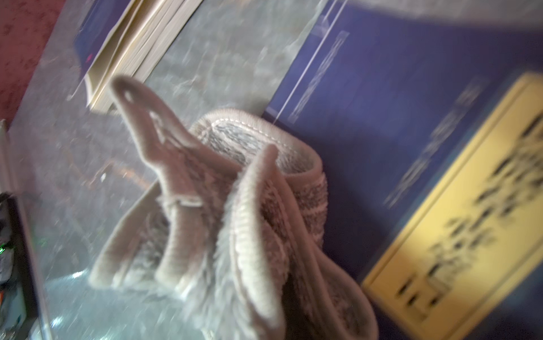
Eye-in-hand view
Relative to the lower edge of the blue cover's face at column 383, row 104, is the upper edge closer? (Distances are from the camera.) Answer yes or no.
No.
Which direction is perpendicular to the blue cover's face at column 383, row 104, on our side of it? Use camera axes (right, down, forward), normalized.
x=-0.46, y=-0.18, z=-0.87
